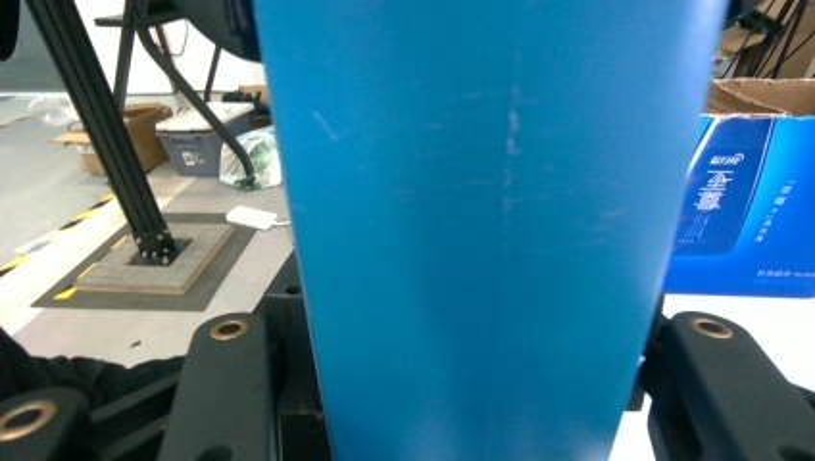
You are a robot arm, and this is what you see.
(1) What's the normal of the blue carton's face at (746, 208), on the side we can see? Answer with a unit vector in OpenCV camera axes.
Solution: [-0.09, 0.55, -0.83]
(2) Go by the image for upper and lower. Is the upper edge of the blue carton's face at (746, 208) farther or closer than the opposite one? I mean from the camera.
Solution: Closer.
